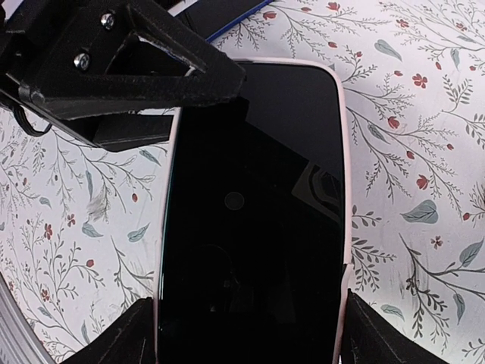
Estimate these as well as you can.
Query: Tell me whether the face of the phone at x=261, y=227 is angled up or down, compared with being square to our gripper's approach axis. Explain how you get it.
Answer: Normal (right, down, forward): [-0.06, -0.25, -0.97]
Fingers: [0.00, -0.43, 0.90]
Result: up
